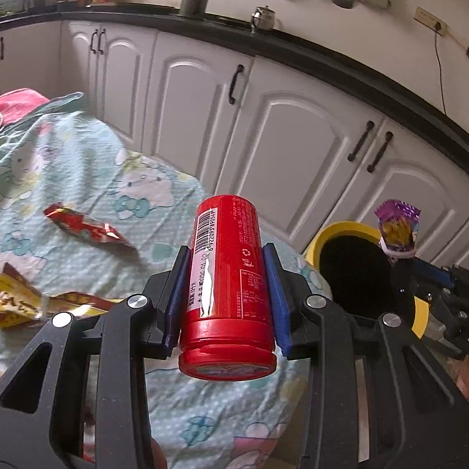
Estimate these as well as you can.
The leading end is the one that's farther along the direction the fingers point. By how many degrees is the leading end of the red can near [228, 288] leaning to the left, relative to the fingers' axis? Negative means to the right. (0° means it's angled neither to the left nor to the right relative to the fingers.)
1
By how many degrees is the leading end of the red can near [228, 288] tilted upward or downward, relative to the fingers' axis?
up by 21°
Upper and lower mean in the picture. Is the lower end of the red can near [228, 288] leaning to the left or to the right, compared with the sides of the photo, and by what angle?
right by 3°
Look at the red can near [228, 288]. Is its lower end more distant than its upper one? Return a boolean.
false
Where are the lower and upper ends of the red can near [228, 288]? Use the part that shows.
[232, 380] and [223, 195]
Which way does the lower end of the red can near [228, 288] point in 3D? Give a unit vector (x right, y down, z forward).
(0.06, 0.71, -0.70)
